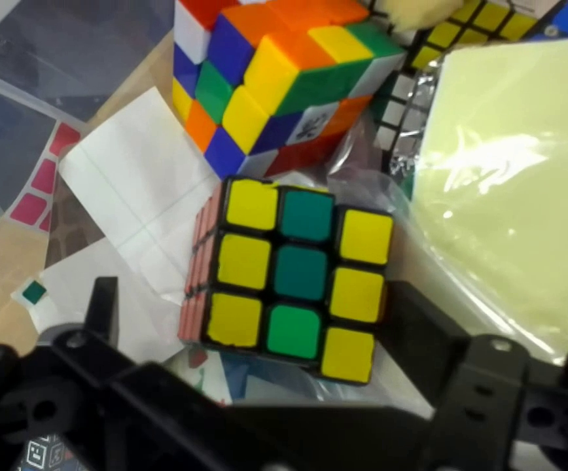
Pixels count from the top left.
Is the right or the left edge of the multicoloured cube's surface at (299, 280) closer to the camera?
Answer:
The left edge
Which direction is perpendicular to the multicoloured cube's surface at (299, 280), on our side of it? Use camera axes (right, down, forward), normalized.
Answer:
(0.22, -0.12, -0.97)
